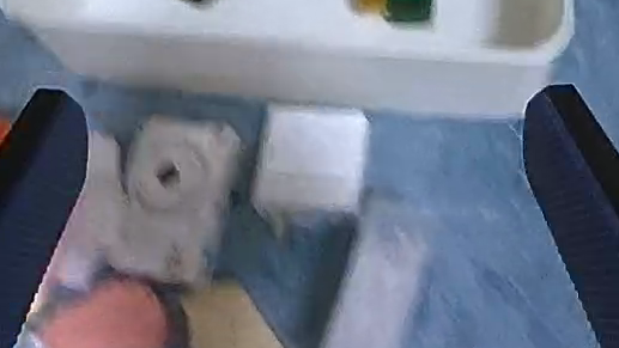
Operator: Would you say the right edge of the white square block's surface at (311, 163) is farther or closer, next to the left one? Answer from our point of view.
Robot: closer
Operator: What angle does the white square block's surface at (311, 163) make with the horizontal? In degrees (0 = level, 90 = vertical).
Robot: 1 degree
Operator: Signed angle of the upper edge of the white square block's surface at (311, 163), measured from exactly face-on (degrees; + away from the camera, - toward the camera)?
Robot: 22
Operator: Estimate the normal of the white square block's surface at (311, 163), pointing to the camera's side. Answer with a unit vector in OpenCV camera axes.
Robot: (-0.14, -0.36, -0.92)
